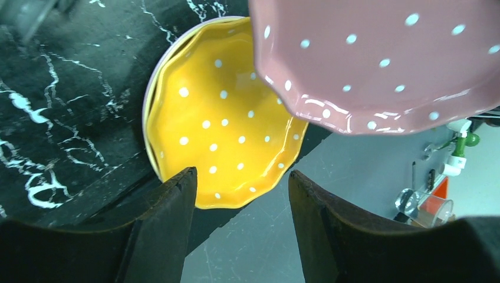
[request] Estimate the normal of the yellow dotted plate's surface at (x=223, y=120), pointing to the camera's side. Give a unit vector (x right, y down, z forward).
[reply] x=0.60, y=0.26, z=-0.76
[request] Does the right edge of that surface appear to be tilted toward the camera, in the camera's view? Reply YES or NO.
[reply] NO
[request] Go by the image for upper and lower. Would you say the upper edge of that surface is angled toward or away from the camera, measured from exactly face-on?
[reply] Toward.
